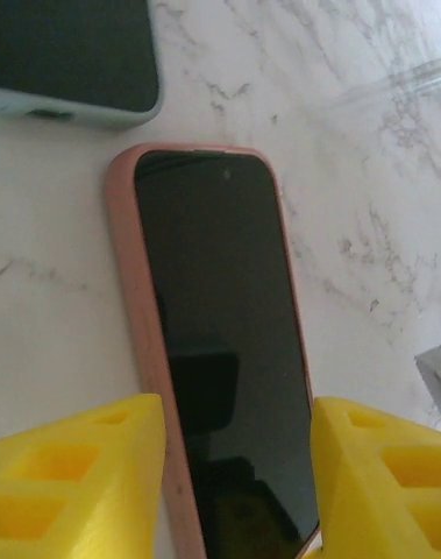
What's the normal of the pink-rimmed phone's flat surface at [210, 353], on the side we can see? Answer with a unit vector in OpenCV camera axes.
x=0.76, y=-0.08, z=-0.64
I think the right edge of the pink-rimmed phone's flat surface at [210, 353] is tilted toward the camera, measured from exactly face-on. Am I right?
no
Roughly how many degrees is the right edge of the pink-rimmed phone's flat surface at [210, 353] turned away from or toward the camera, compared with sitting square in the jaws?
away from the camera by 52°
